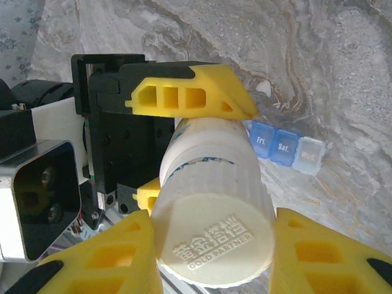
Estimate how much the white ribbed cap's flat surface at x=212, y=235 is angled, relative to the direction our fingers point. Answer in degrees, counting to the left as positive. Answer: 7
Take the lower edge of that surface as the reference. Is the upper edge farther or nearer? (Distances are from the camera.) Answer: Nearer
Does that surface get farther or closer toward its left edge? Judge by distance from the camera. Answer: Farther
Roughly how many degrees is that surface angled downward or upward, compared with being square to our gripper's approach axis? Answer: 6° up
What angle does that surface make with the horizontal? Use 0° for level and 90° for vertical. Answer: 28°
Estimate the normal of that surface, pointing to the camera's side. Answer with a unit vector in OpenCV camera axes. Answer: (-0.16, 0.41, -0.90)
